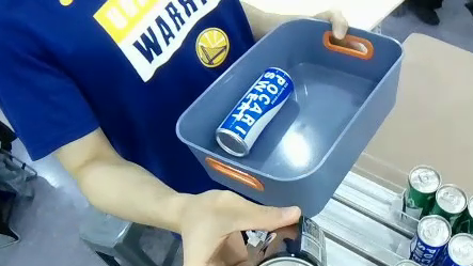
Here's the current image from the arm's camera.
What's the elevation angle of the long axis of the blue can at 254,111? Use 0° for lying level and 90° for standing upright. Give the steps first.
Ends: lower 224,150; upper 285,72
Axis, upper to lower (right, down, forward): x=-0.53, y=0.72, z=-0.44
Up: x=-0.26, y=-0.62, z=-0.74
Result: 1 degree
